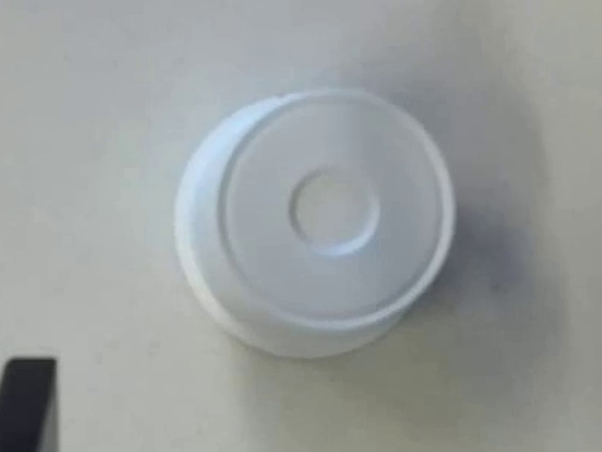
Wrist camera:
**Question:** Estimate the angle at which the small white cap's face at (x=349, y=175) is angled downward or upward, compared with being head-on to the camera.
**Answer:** up by 5°

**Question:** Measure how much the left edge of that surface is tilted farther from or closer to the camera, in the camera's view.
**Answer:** closer by 8°

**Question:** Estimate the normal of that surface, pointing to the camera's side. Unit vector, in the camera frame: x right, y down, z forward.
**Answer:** x=0.10, y=-0.04, z=-0.99

